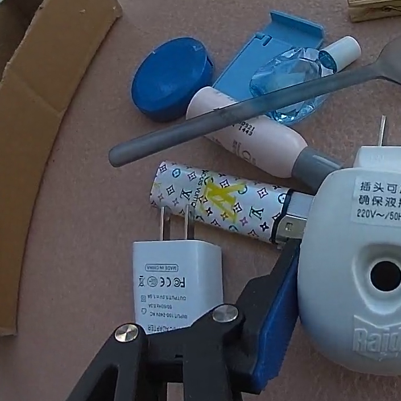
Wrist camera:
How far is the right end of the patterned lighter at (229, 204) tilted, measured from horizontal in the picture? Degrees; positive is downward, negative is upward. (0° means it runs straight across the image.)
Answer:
16
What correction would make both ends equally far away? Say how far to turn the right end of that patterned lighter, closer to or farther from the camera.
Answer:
Turn it farther from the camera by 30°.
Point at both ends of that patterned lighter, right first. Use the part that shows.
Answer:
(306, 225) and (153, 180)
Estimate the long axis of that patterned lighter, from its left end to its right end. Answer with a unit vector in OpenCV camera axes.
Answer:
(0.81, 0.23, -0.54)
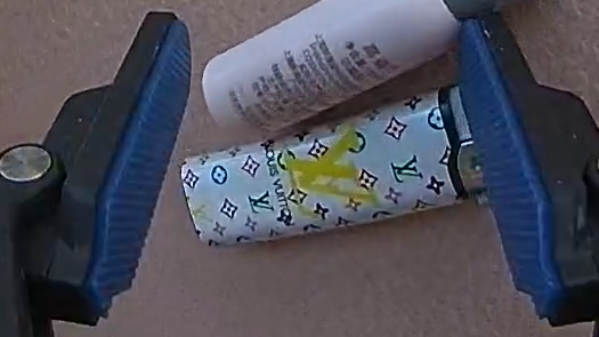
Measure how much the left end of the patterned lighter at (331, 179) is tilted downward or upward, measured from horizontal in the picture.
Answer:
Downward by 15°.
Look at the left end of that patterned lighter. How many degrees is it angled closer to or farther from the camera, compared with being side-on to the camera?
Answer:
Farther from the camera by 33°.
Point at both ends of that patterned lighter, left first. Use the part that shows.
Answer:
(187, 213) and (472, 136)
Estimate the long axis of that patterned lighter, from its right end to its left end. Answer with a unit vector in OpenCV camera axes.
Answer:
(-0.80, 0.23, 0.56)
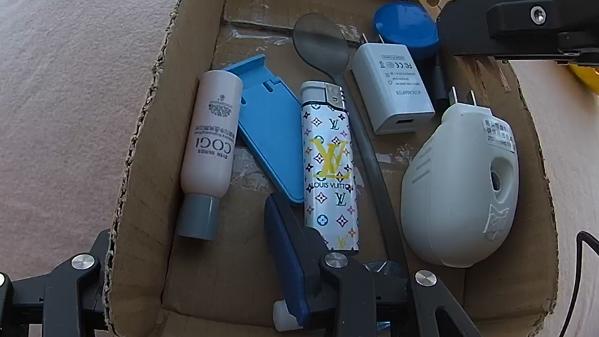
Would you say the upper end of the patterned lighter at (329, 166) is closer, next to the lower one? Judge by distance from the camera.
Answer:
No.
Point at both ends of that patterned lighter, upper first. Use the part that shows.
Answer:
(321, 79) and (330, 253)
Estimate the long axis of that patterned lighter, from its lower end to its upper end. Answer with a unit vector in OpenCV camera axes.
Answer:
(-0.02, -0.92, 0.39)
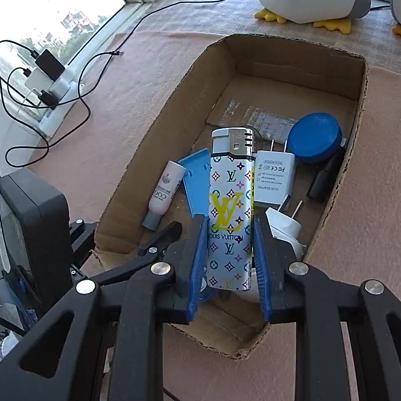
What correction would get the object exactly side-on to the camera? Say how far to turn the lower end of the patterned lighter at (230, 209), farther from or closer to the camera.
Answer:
0°.
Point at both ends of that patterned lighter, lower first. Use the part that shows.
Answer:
(226, 290) and (234, 127)
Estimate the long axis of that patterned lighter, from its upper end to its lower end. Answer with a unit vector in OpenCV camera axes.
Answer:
(-0.06, 1.00, -0.03)
